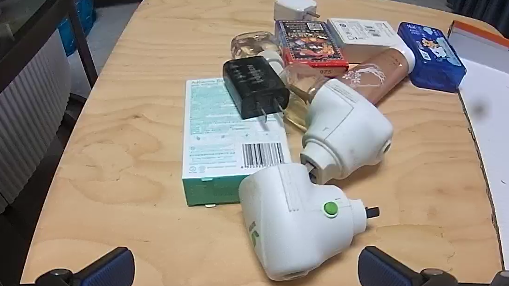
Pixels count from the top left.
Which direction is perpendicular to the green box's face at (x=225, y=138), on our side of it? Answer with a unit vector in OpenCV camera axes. [0.04, -0.67, -0.74]
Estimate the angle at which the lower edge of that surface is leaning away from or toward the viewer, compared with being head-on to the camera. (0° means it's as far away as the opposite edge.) 43 degrees toward the viewer
